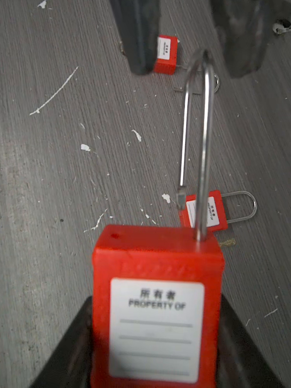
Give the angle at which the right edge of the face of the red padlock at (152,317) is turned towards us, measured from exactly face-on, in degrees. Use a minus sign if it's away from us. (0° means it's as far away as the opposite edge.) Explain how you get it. Normal (right, down, forward): (-0.05, 0.24, -0.97)
Result: 2
